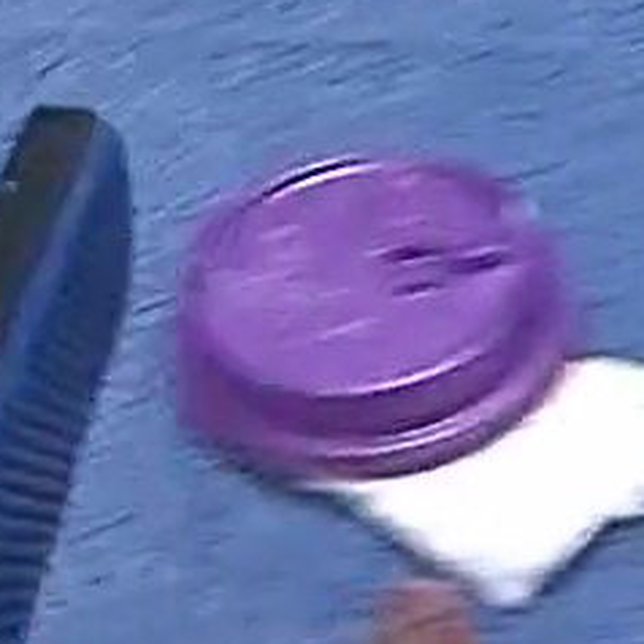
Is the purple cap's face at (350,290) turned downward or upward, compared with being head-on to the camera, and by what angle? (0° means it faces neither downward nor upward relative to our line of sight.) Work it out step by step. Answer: Normal (right, down, forward): x=-0.10, y=-0.64, z=-0.76
Result: Up by 41°
